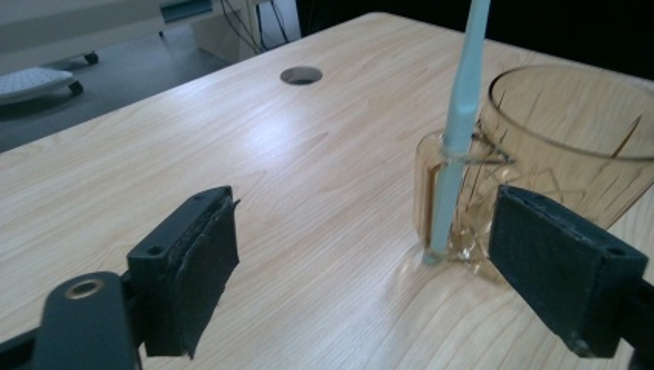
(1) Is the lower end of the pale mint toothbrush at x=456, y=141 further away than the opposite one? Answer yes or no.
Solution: yes
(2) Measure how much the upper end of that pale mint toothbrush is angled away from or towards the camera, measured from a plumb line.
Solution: away by 8 deg
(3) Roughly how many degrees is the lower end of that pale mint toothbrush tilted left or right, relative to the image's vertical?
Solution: left by 11 deg
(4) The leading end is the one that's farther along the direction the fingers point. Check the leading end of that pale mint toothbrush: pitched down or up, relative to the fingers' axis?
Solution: down
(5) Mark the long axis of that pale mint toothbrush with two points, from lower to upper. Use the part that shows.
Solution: x=433, y=264 and x=482, y=0
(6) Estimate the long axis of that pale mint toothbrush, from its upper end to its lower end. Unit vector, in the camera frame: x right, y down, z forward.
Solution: x=0.05, y=0.82, z=0.57
